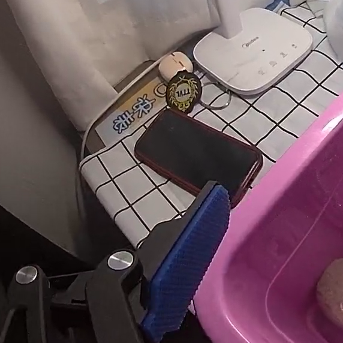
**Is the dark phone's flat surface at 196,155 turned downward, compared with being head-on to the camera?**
No

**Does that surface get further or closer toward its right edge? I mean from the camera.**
Closer

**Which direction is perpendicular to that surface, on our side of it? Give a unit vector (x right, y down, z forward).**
x=-0.37, y=-0.50, z=-0.78

